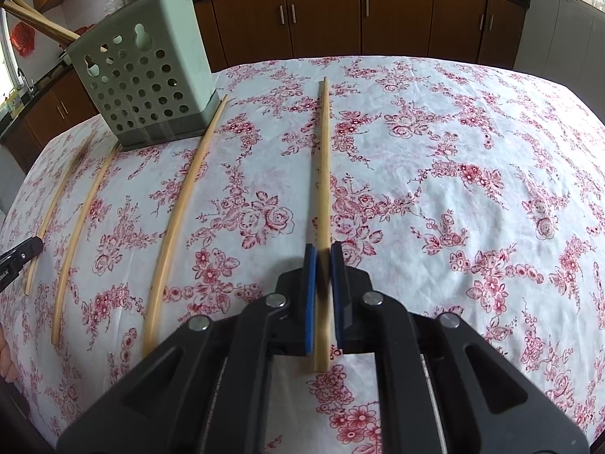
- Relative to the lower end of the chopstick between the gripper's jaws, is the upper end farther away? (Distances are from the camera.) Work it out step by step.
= Ends: upper (x=325, y=77); lower (x=322, y=372)
Axis, lower to upper (right, down, forward): [0.06, -0.85, 0.52]
Result: Yes.
